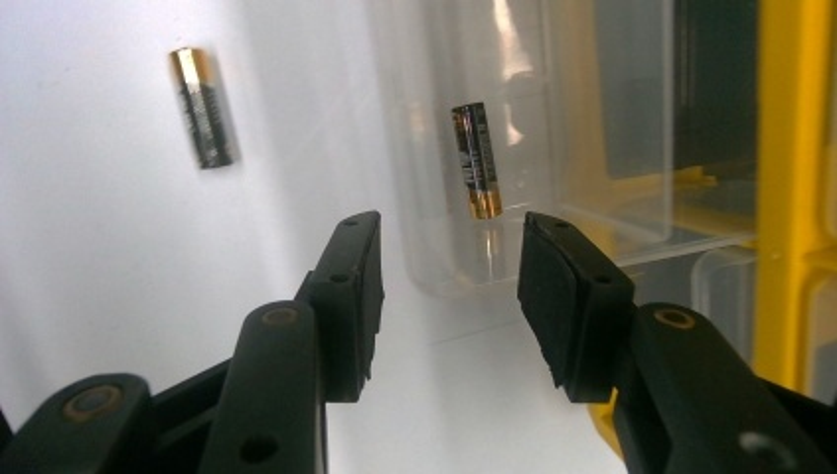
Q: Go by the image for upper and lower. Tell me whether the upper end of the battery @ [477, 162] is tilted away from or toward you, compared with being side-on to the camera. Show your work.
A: Ends: upper [467, 104]; lower [487, 218]
Axis, lower to upper (right, down, forward): [-0.22, -0.91, -0.34]
Result: toward
